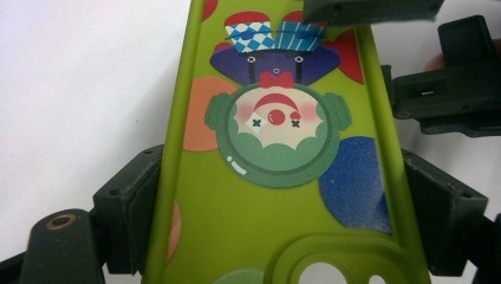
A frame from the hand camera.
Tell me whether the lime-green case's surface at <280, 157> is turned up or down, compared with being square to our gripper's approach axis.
up
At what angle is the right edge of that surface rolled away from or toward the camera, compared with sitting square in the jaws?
2 degrees toward
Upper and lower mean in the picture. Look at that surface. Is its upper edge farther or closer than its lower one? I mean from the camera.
farther
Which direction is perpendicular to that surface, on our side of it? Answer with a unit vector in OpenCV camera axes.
[-0.03, -0.38, -0.92]
